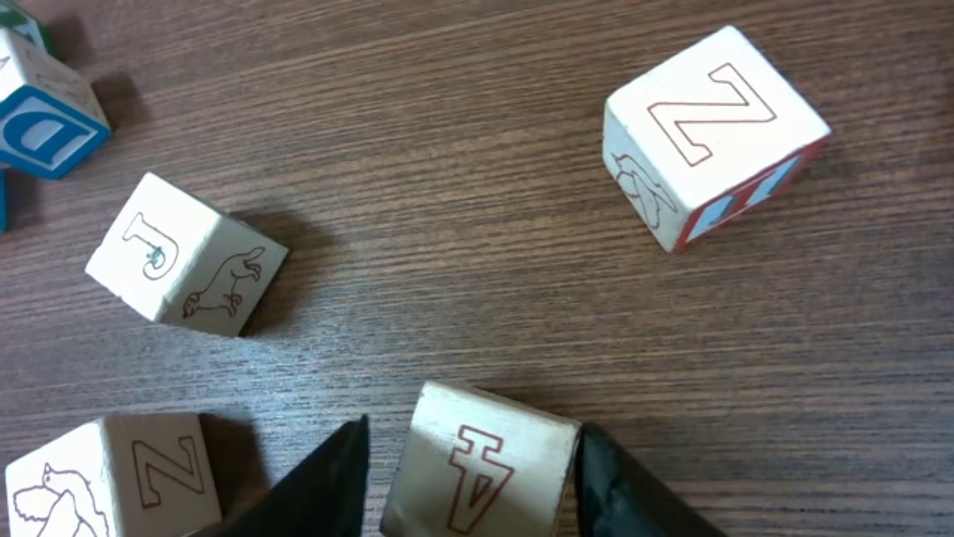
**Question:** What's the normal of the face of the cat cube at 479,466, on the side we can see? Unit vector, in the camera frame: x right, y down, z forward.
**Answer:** [-0.20, -0.27, -0.94]

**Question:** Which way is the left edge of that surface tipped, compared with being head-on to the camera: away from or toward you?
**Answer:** Away

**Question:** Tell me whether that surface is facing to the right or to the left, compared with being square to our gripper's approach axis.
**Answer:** Left

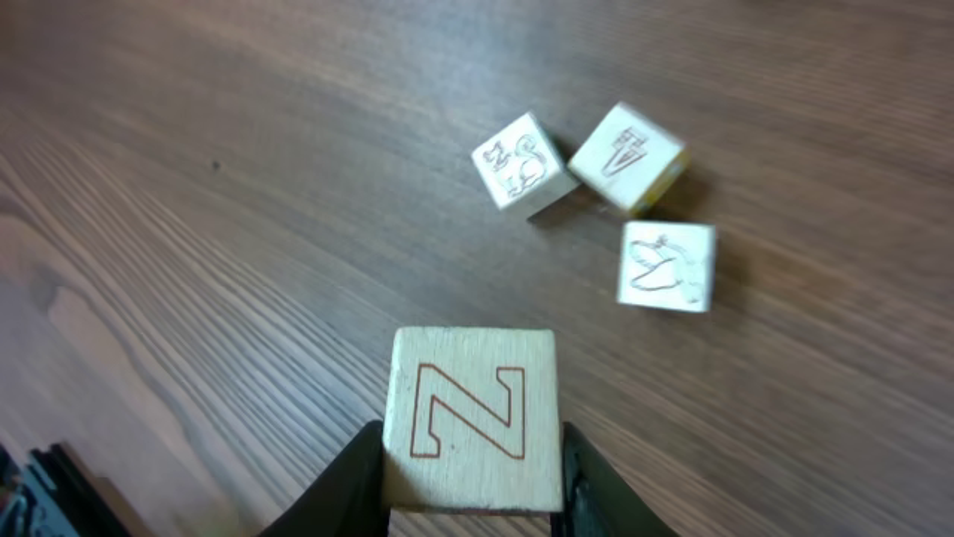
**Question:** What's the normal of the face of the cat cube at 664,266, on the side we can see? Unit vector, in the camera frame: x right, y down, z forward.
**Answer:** [-0.42, 0.00, -0.91]

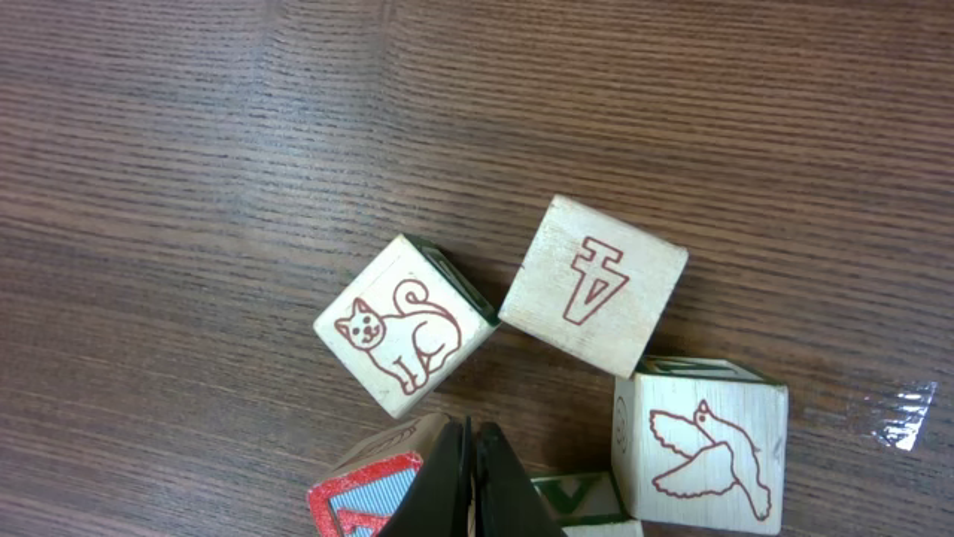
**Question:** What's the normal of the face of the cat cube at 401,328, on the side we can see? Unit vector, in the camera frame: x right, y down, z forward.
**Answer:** [-0.14, -0.01, -0.99]

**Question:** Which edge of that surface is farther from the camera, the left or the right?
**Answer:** Left

